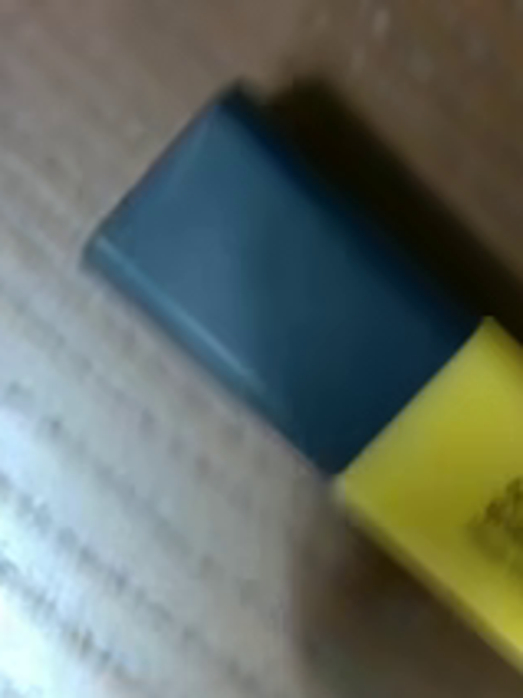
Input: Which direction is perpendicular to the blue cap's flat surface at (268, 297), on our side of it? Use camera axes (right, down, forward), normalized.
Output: [-0.11, 0.09, -0.99]
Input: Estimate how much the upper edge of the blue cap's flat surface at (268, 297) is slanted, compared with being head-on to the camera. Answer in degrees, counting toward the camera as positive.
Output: 3
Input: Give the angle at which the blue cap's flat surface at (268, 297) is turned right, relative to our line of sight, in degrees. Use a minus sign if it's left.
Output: -6
